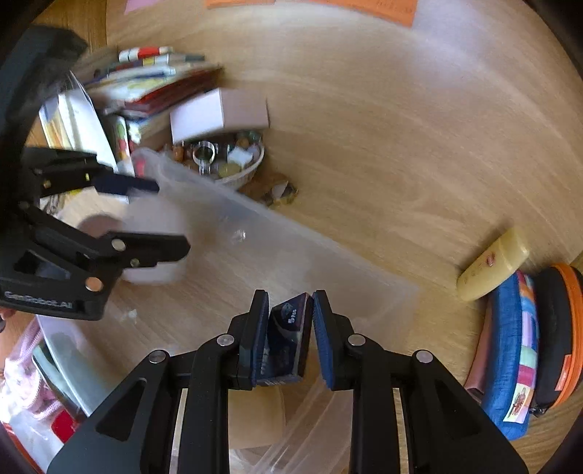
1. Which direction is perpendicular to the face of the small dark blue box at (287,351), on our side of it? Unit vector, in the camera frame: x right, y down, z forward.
(-0.49, -0.76, -0.43)
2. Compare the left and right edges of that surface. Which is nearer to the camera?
the right edge
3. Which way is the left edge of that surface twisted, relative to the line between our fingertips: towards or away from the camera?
away from the camera
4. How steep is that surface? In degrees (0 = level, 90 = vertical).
42 degrees
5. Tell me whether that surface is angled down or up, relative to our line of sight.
up
